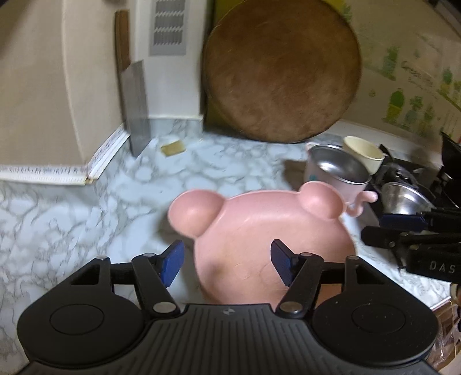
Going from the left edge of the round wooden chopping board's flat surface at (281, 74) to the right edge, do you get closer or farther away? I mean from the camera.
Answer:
farther away
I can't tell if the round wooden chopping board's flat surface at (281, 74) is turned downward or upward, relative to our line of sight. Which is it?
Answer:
downward
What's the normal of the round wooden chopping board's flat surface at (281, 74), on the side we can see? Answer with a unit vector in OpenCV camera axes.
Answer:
(0.12, 0.68, -0.72)
